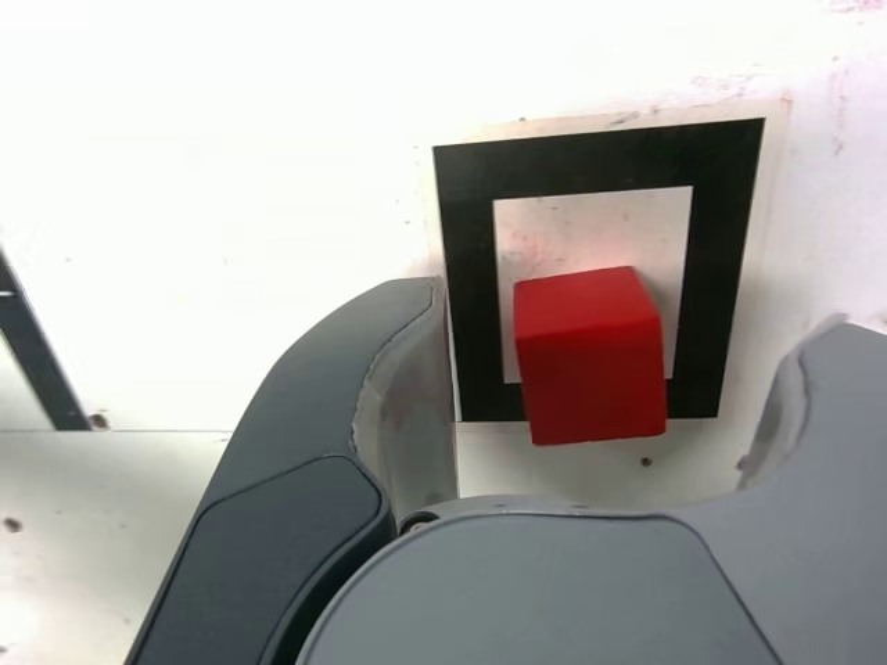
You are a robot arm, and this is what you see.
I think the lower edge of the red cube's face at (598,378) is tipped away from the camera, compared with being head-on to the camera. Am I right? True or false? True.
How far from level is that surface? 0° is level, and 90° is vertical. 3 degrees.
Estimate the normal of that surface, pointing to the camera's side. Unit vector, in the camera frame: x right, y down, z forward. (-0.10, 0.42, -0.90)
